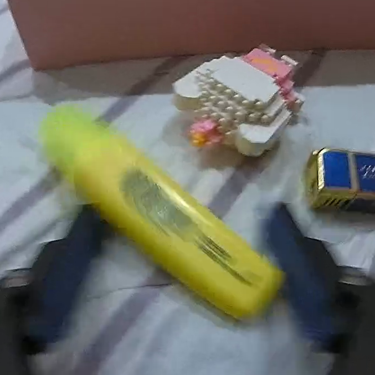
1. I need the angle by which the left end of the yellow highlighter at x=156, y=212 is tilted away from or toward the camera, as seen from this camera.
Away from the camera by 16 deg
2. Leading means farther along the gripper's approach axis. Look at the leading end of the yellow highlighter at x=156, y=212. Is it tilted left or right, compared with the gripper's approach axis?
Left
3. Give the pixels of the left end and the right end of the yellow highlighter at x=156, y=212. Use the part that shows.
x=52, y=110 and x=266, y=305
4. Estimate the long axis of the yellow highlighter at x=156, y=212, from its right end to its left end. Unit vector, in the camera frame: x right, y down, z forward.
(-0.74, -0.64, 0.21)
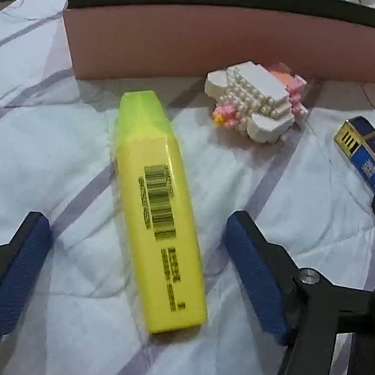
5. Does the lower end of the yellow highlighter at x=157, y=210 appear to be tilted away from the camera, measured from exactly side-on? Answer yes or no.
No
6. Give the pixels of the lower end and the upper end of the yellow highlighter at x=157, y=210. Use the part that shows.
x=182, y=328 and x=131, y=91
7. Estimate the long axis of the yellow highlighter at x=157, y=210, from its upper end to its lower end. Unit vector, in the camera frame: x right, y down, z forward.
(0.25, 0.88, -0.39)
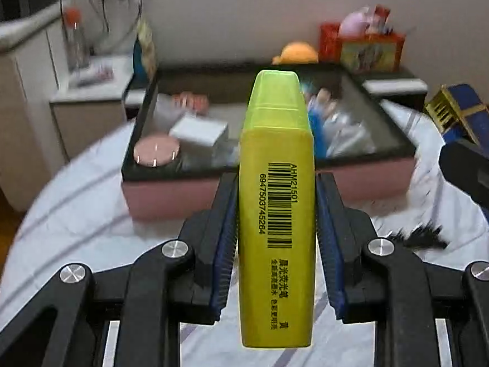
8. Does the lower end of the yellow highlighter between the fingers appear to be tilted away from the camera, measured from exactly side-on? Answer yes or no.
No
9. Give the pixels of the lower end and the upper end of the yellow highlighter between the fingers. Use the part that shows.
x=279, y=349 and x=274, y=70
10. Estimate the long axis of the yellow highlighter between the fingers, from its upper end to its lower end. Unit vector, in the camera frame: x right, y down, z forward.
(-0.02, 0.96, -0.27)
